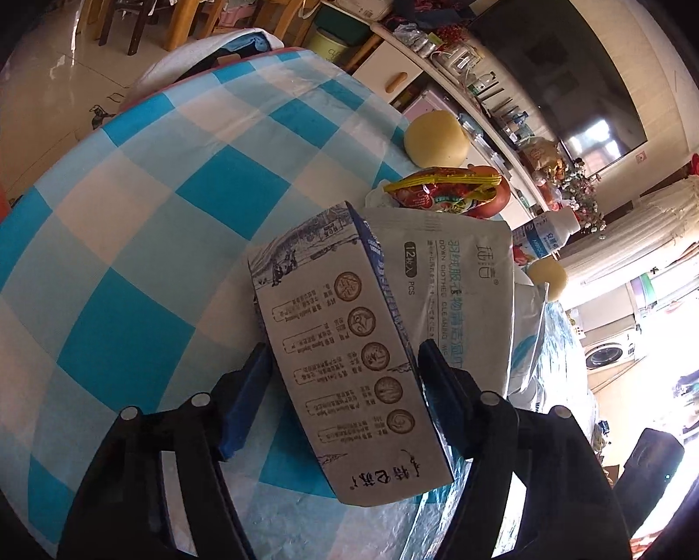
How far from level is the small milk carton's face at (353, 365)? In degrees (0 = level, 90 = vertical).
52 degrees
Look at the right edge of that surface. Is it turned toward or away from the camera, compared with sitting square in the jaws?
Toward
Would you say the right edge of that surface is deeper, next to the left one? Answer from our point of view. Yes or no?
No
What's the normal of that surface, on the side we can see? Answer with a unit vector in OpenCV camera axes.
(-0.26, -0.09, -0.96)
